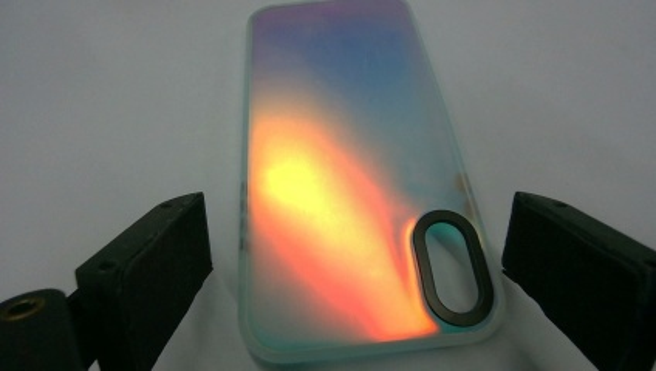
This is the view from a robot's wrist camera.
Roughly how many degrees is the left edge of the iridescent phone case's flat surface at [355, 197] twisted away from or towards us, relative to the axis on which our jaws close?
2 degrees away.
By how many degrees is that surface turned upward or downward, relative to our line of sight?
25 degrees up.
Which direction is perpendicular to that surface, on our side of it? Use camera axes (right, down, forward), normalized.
(-0.03, -0.45, -0.89)
